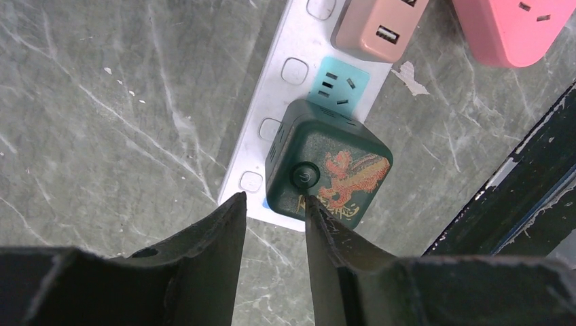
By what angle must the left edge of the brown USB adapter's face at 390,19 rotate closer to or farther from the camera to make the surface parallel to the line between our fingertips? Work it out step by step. Normal (right, down, forward): [0.16, 0.39, -0.91]
Line between the fingertips: [1.00, 0.01, 0.00]
Result: turn it farther from the camera by 10°
